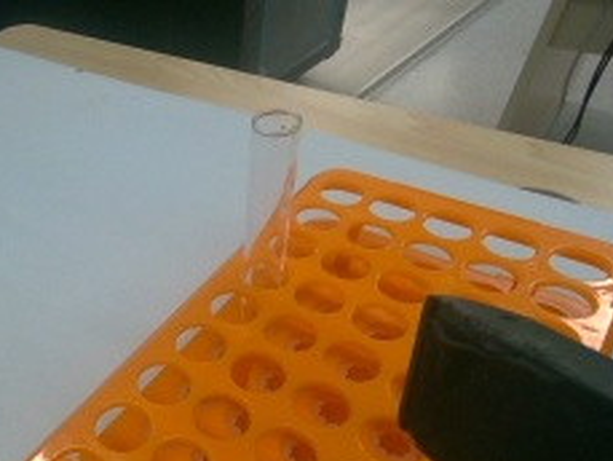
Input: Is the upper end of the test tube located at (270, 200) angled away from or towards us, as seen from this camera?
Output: Towards
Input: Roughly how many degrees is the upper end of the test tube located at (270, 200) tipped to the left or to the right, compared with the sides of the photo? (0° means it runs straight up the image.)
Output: 4 degrees right
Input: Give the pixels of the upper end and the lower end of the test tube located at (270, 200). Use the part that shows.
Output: (277, 110) and (264, 285)
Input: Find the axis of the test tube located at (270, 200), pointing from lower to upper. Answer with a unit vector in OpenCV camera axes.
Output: (0.08, -0.74, -0.67)
